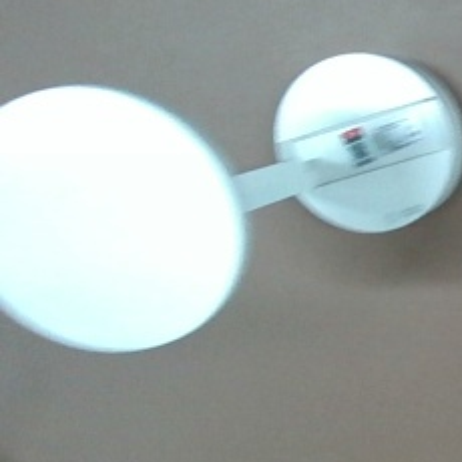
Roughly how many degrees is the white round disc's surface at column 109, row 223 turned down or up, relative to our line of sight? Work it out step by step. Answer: Normal (right, down, forward): (-0.41, 0.19, -0.89)
Result: 13 deg down.
